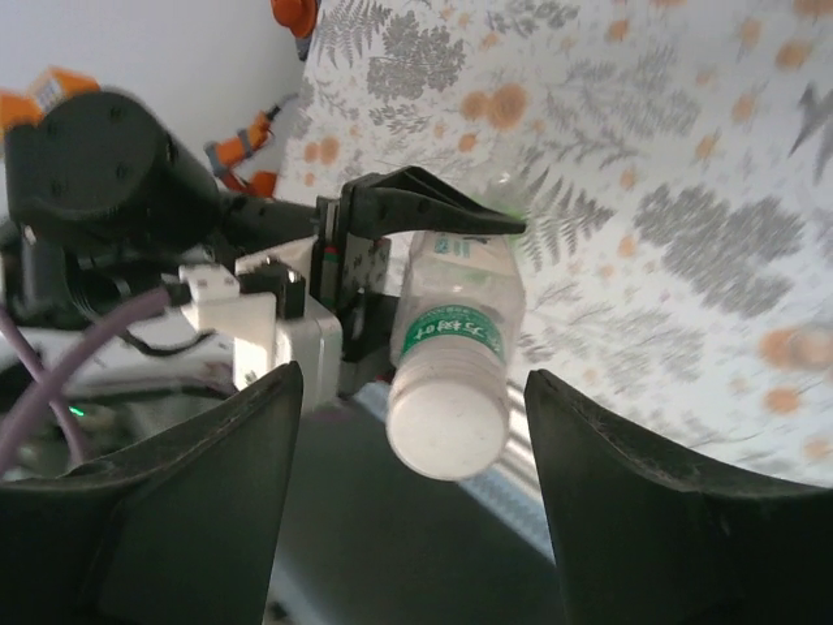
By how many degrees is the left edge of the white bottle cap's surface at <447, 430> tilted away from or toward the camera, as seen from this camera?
4° away from the camera.
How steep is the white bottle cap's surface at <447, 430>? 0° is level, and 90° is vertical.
38°.
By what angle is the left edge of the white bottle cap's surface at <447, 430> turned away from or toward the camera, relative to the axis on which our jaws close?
6° away from the camera.
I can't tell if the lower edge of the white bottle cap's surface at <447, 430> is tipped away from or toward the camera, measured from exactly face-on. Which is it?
Away from the camera.
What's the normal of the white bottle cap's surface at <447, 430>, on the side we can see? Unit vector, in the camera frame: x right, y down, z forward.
(-0.11, 0.30, -0.95)
